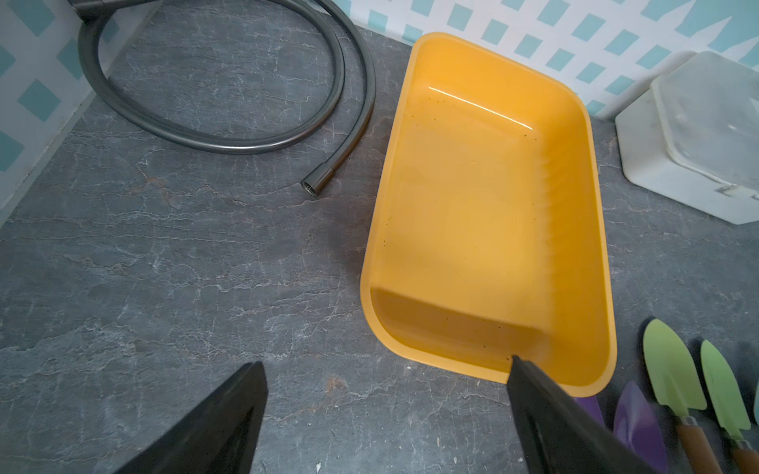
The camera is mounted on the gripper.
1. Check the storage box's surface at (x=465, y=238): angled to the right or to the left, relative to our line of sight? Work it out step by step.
Normal (right, down, forward): x=0.22, y=-0.31, z=-0.93
Result: to the right
